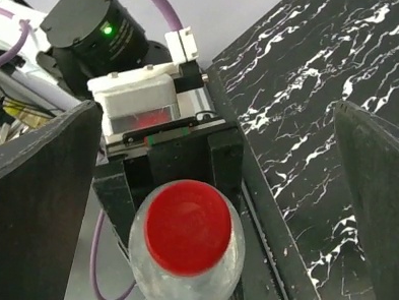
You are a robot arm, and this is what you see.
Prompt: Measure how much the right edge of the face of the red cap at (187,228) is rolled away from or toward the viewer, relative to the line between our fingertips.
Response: Toward by 3 deg.

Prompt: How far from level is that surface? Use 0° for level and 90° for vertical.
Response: 42 deg.

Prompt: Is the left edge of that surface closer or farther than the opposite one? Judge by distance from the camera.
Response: Farther.

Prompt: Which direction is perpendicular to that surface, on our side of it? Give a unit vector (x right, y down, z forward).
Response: [-0.11, -0.19, -0.97]

